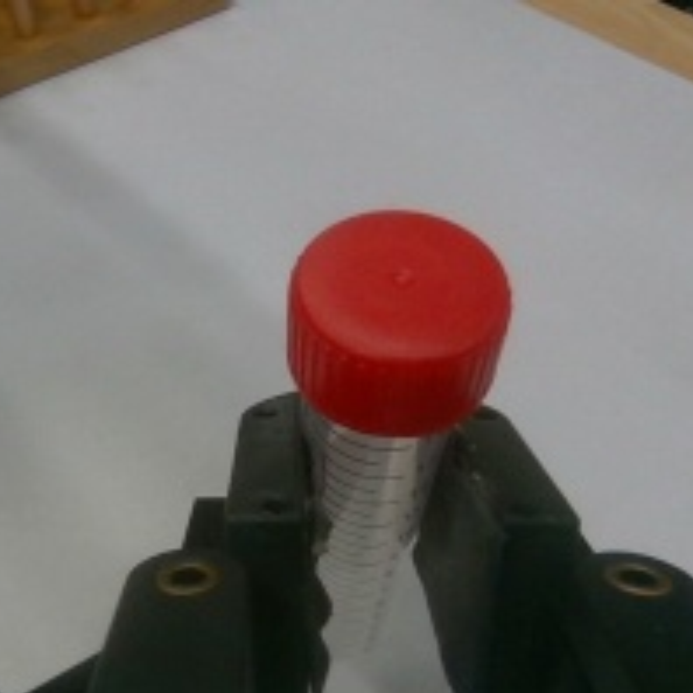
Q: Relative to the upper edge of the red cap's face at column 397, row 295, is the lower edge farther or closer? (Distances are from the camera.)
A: closer
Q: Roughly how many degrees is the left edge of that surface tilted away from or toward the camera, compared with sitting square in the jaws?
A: away by 2°
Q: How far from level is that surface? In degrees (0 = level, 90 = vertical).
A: 7°
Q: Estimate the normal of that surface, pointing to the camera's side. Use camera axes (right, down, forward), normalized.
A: (0.03, -0.56, -0.82)
